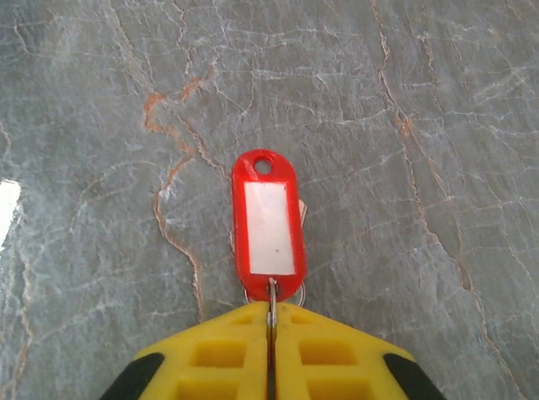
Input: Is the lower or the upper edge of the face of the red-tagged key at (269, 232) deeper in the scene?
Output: the upper edge
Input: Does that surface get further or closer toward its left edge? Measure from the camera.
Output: closer
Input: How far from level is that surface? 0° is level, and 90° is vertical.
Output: 8°
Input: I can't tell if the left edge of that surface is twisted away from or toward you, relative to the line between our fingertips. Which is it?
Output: toward me
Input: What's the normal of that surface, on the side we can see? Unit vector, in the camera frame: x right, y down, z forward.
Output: x=0.20, y=-0.30, z=-0.93
